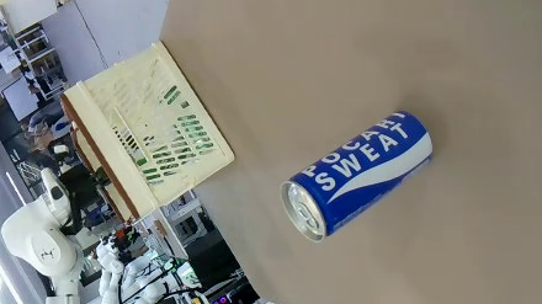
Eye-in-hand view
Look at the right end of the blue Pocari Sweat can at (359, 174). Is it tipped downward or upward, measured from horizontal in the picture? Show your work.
Ends: right (424, 126); left (293, 222)
Result: Up
